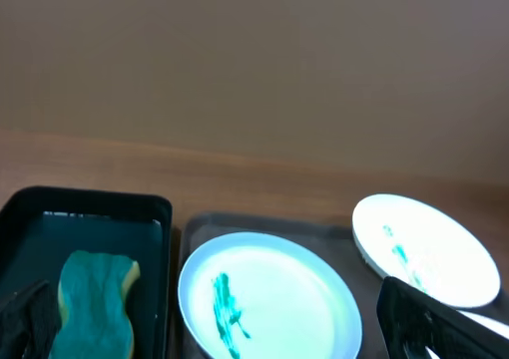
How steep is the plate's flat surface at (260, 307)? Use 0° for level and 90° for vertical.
3 degrees.
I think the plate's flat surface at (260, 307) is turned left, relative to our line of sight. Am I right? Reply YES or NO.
NO
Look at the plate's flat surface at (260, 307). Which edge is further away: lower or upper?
The upper edge.
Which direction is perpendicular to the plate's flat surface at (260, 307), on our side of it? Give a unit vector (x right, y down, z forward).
x=0.22, y=-0.83, z=-0.52
